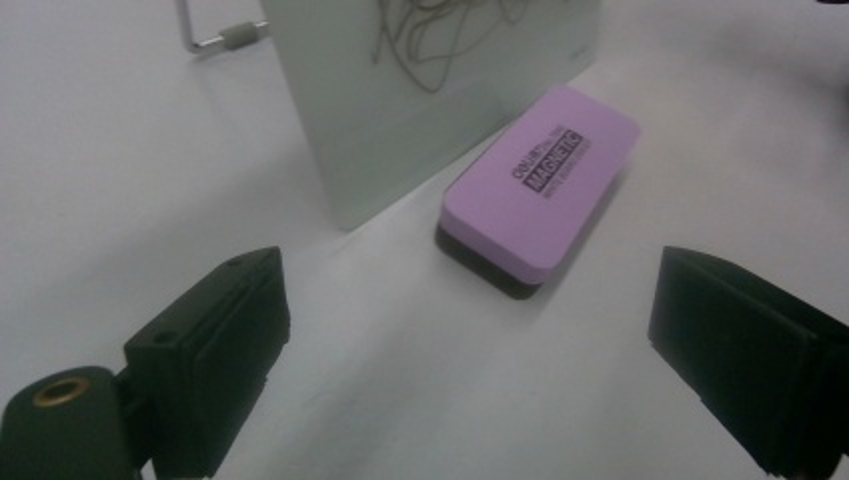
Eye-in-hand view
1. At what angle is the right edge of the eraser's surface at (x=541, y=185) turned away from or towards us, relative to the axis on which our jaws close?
9° away from us
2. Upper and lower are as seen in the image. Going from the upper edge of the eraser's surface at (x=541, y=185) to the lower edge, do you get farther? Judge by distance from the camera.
No
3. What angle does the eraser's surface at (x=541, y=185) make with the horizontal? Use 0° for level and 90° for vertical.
0°
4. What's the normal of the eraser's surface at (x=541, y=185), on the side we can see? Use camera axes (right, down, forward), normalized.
x=0.15, y=-0.55, z=-0.82
